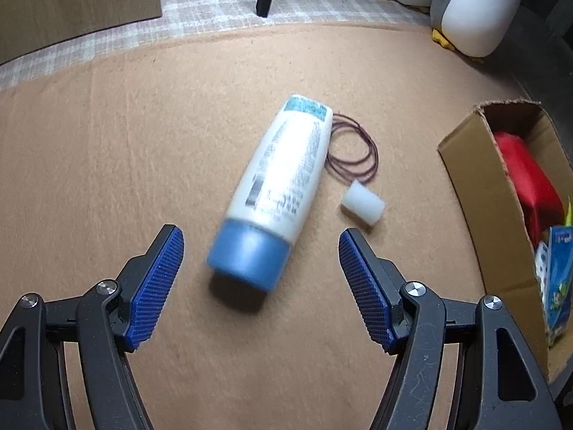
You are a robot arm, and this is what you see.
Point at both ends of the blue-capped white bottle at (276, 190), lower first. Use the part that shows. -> (235, 279) and (315, 100)
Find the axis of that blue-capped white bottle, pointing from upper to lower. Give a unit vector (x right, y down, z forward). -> (-0.35, 0.85, -0.38)
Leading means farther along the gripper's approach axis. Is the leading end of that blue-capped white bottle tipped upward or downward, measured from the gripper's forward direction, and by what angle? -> Upward by 41°.
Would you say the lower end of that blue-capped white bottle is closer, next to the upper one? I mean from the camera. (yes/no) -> Yes.
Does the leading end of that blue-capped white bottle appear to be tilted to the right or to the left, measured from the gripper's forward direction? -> To the right.
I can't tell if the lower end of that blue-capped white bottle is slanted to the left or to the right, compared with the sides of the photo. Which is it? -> To the left.
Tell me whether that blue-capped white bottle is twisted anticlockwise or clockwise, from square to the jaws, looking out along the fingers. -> Clockwise.
